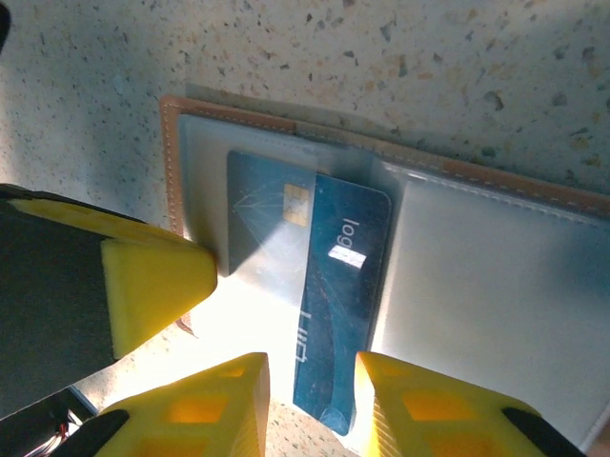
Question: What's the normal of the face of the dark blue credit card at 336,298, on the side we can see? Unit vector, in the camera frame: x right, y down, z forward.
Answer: (-0.54, 0.31, -0.78)

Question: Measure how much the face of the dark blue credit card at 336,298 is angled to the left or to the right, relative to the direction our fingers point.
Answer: 32° left

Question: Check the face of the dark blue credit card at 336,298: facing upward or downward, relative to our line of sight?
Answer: down

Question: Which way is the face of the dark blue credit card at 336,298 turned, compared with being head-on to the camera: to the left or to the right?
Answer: left

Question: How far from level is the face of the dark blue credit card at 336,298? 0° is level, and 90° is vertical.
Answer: 3°

